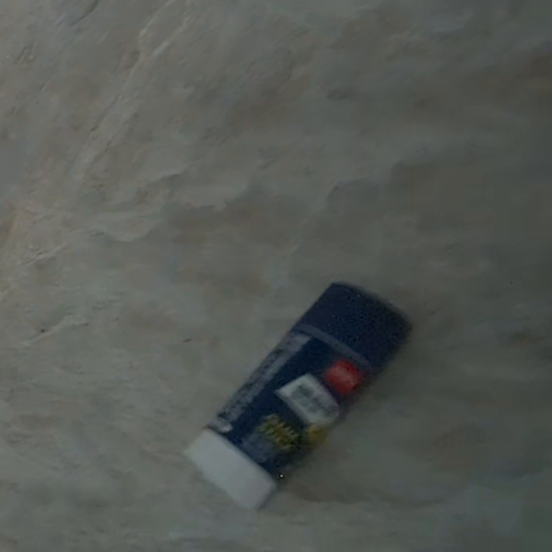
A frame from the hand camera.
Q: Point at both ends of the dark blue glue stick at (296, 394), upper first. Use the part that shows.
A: (376, 296) and (219, 488)
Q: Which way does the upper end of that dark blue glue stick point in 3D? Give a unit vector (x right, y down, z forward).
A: [0.53, -0.80, 0.29]
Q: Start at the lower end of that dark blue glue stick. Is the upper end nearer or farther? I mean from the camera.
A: Farther
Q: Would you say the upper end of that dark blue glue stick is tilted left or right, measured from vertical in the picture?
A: Right
